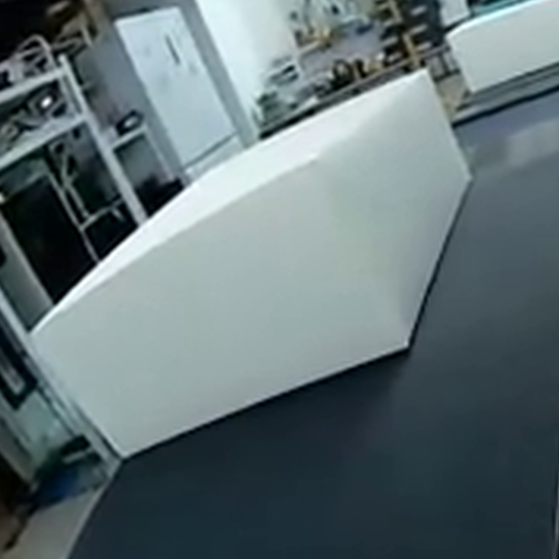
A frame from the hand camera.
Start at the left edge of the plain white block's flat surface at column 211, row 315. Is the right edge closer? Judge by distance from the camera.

Yes

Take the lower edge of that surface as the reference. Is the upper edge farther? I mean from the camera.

No

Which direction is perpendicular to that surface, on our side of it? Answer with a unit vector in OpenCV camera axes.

[-0.34, 0.42, -0.84]

